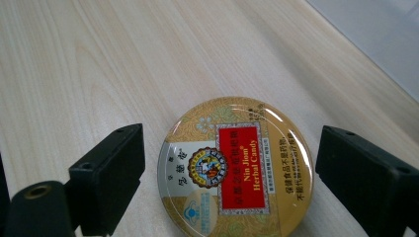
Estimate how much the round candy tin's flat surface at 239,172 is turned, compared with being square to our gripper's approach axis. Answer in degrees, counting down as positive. -38
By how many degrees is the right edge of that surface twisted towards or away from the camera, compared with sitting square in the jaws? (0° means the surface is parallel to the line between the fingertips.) Towards by 5 degrees
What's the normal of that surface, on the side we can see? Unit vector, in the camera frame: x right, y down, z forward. x=-0.08, y=-0.35, z=-0.93
